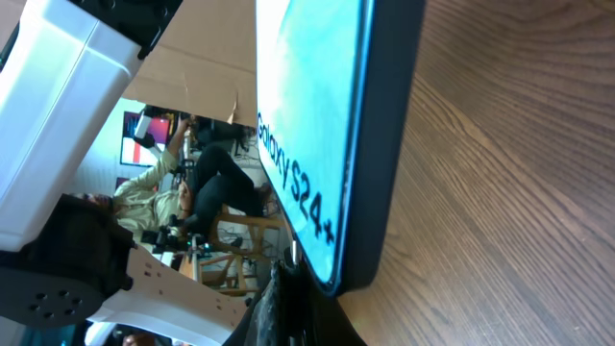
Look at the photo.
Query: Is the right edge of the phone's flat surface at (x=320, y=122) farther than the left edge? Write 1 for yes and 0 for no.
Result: 0
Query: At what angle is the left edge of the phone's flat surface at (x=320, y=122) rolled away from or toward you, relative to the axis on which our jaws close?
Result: Away by 71 degrees.
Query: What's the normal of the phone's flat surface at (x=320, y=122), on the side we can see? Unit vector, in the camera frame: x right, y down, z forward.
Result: x=-0.95, y=0.04, z=-0.32
